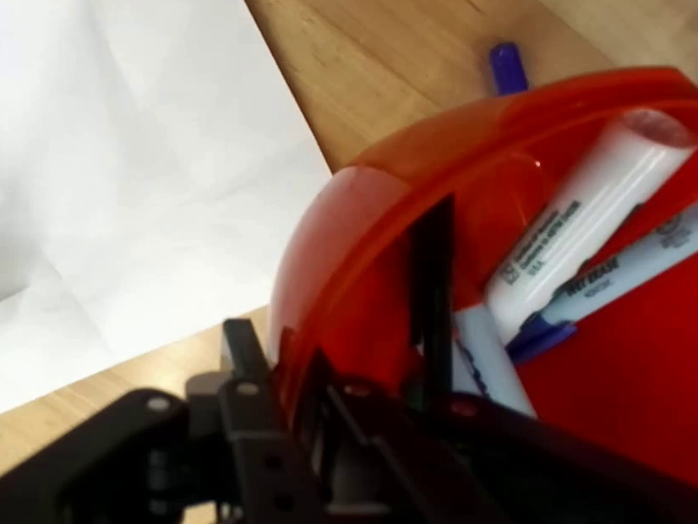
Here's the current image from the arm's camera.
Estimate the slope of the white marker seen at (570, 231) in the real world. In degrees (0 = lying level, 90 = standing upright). 17°
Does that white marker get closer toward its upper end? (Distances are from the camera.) yes
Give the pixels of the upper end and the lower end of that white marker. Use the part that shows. (673, 118) and (483, 327)
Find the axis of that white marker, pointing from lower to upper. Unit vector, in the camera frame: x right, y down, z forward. (0.39, -0.70, -0.60)
